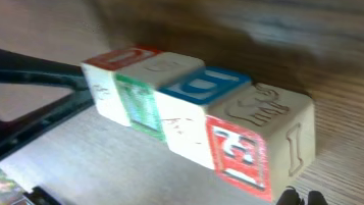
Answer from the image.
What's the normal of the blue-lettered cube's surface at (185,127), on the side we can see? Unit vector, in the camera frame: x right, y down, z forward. x=-0.77, y=0.41, z=-0.50
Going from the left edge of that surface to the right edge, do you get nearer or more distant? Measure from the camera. Nearer.
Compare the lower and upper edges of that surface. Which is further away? Lower.
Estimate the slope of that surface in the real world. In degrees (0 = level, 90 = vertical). 0°.
